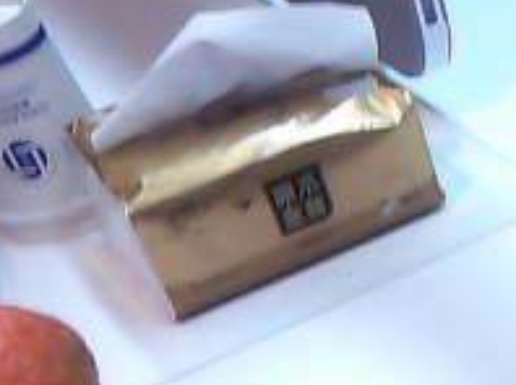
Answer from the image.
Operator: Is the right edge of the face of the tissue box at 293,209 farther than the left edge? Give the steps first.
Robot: Normal (right, down, forward): x=0.34, y=0.31, z=-0.88
Result: Yes.
